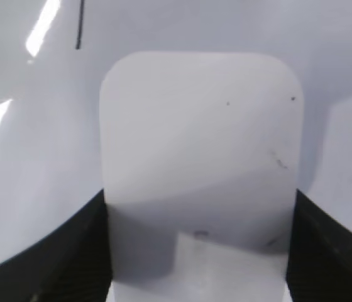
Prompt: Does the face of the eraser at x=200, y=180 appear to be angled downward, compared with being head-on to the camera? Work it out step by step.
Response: Normal (right, down, forward): x=-0.10, y=0.18, z=-0.98
Result: Yes

